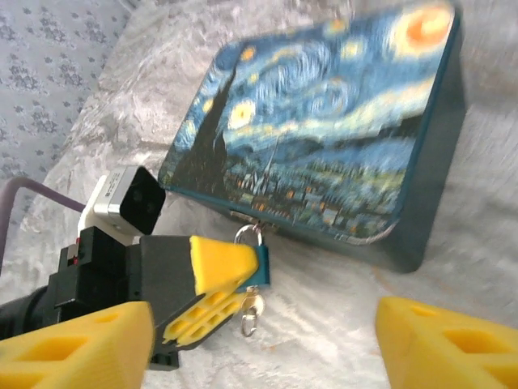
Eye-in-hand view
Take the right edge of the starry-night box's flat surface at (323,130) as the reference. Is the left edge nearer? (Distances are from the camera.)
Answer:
no
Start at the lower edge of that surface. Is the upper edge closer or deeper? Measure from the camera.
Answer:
deeper
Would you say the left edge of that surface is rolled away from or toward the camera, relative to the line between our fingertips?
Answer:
away from the camera
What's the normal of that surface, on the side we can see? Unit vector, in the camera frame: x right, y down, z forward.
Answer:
[-0.55, -0.38, -0.74]
